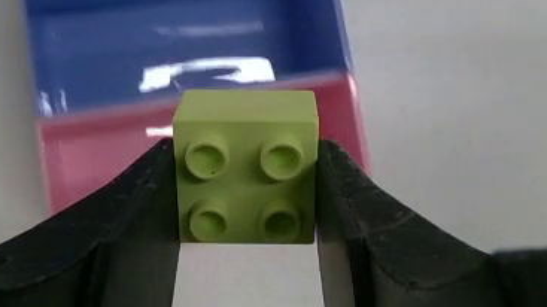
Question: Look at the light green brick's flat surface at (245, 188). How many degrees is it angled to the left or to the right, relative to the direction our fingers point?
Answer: 1° right

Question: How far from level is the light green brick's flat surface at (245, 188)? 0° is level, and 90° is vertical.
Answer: 28°

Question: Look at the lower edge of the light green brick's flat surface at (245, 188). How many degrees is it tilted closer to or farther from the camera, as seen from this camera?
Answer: 26° farther

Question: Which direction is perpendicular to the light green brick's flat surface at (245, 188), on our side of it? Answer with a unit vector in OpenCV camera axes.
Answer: [0.02, 0.39, -0.92]

